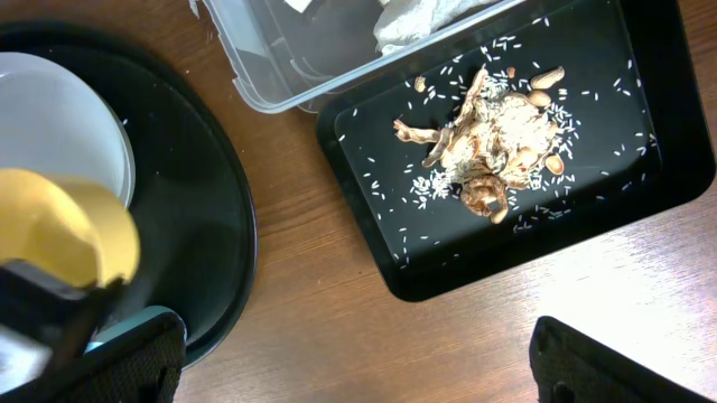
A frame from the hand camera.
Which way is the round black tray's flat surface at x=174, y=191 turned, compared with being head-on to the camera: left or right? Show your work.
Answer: Normal (right, down, forward): x=-0.07, y=0.24, z=-0.97
Result: left
